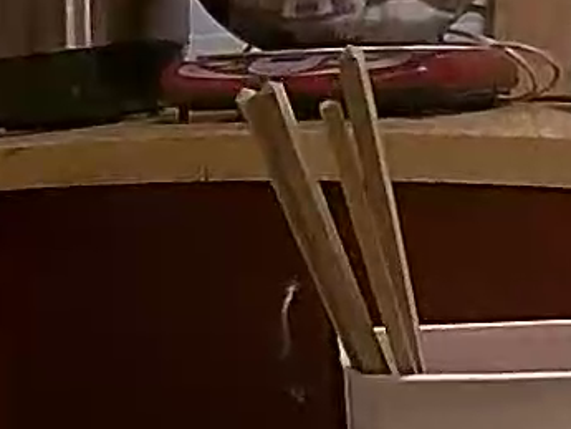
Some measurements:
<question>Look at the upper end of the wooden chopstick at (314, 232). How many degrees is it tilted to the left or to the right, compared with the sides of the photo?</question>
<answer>To the left by 22 degrees.</answer>
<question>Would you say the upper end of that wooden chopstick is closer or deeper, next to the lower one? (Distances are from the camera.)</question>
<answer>Closer.</answer>
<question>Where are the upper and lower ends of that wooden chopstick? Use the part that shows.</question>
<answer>(255, 87) and (375, 378)</answer>
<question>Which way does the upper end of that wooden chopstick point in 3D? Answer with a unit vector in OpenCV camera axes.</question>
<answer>x=-0.36, y=-0.85, z=-0.38</answer>
